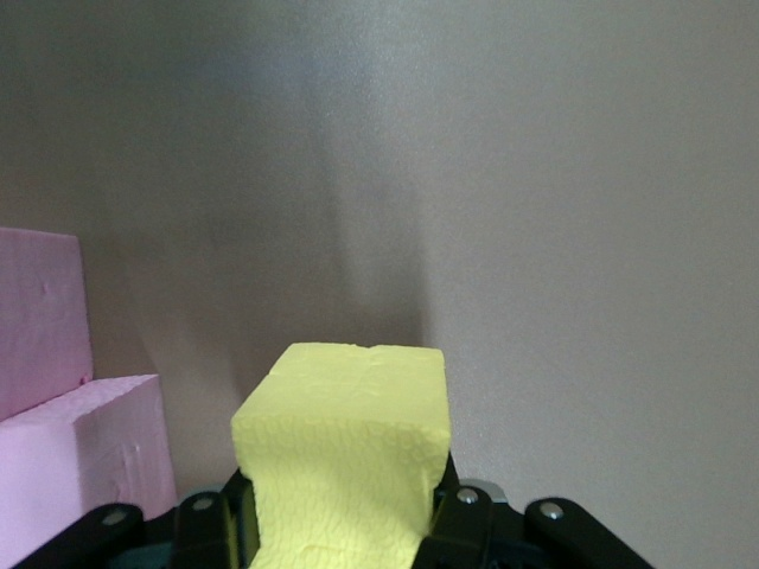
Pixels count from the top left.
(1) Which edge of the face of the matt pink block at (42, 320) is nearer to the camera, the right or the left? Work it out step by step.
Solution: Normal (right, down, forward): (0.99, -0.08, 0.09)
Result: left
